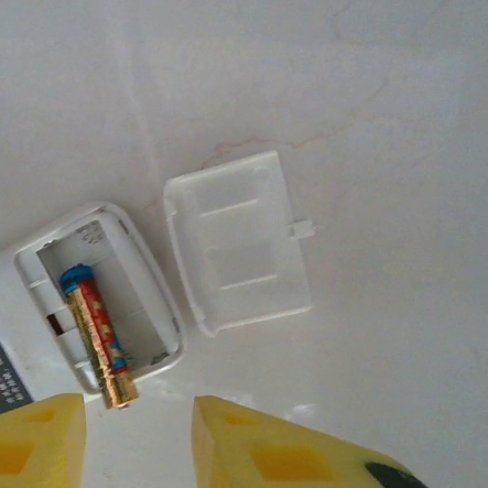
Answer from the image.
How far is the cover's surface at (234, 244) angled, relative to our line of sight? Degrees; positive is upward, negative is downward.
-10

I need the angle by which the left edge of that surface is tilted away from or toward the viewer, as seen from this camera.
2 degrees toward the viewer

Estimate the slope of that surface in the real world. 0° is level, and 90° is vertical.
0 degrees

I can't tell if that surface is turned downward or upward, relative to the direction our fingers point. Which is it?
upward

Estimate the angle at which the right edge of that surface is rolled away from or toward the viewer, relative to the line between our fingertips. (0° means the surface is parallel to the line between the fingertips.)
10 degrees toward the viewer

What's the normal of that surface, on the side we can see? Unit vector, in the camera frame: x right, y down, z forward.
x=0.06, y=0.17, z=-0.98

